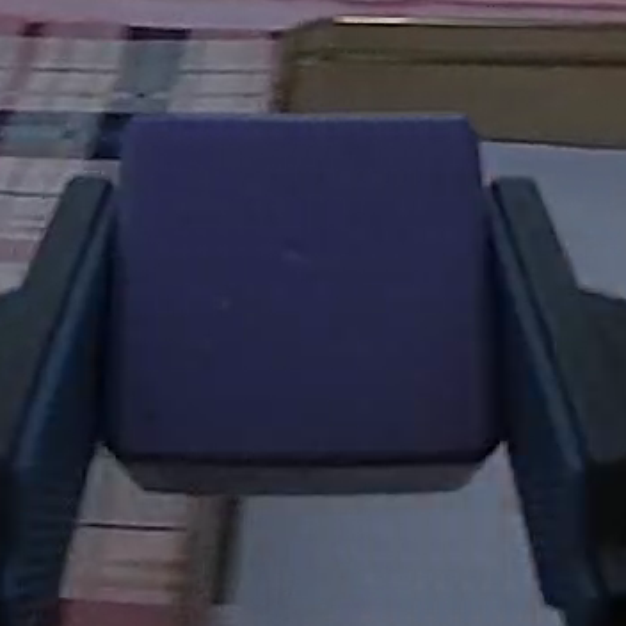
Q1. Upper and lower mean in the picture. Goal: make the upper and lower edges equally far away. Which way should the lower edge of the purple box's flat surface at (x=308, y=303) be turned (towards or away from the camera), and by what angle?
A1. turn it 20 deg away from the camera

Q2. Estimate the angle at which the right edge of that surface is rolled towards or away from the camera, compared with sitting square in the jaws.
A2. 2 deg towards

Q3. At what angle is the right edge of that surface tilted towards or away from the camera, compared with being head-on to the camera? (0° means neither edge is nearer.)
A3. 1 deg towards

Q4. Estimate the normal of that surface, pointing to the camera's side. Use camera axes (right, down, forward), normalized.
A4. [-0.01, -0.33, -0.94]

